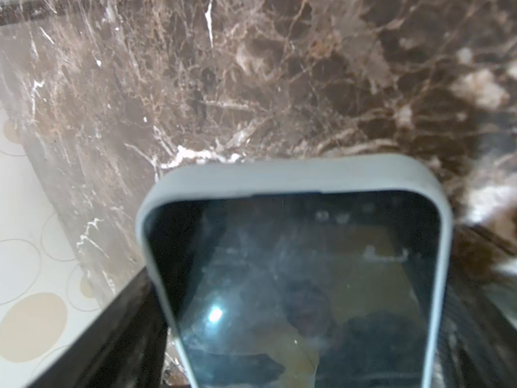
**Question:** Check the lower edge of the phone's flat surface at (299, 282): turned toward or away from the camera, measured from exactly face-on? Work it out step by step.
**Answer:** Normal (right, down, forward): [-0.17, 0.60, -0.78]
Result: Away from the camera.

